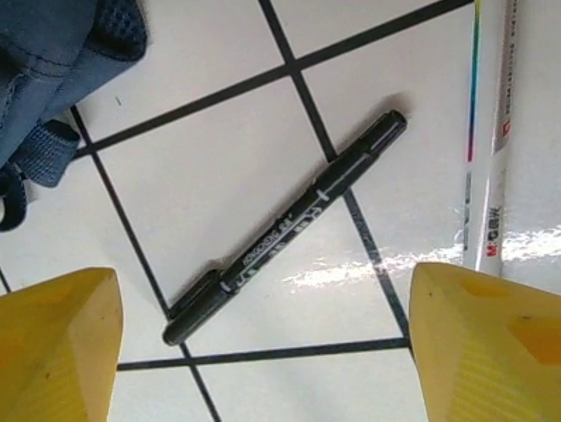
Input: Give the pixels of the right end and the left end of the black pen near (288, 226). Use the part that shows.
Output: (404, 116) and (164, 341)
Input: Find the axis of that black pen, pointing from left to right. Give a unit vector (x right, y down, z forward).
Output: [0.58, -0.55, -0.59]
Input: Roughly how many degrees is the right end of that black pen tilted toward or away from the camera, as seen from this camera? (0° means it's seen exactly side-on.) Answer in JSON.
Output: {"direction": "toward", "degrees": 40}
